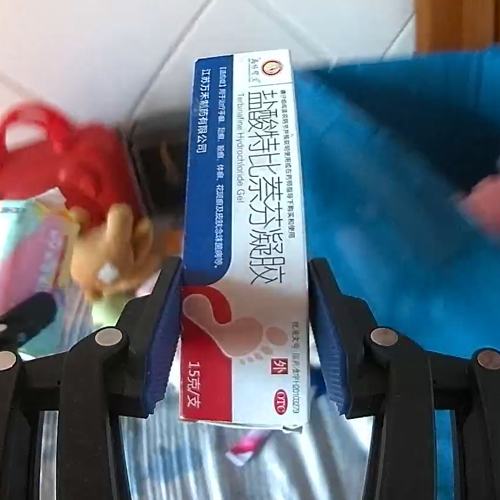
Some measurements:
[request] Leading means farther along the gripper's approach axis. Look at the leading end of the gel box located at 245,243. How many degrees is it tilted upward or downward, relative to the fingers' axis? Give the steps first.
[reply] Ends: upper 244,50; lower 246,433
Axis, lower to upper (right, down, forward): (-0.01, -0.98, 0.19)
Fingers: (-0.01, -0.46, 0.89)
Result: Up by 52°.
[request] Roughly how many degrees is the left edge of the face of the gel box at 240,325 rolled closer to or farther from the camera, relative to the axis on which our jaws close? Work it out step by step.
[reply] Normal (right, down, forward): (-0.09, -0.23, -0.97)
Line between the fingertips: (1.00, 0.00, 0.01)
Result: Farther by 6°.
